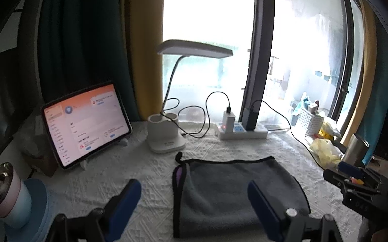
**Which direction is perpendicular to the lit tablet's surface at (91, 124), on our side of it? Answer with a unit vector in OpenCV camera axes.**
(0.77, -0.13, -0.62)

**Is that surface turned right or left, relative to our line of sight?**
right

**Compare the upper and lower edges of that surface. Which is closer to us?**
lower

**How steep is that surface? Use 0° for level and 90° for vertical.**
63°

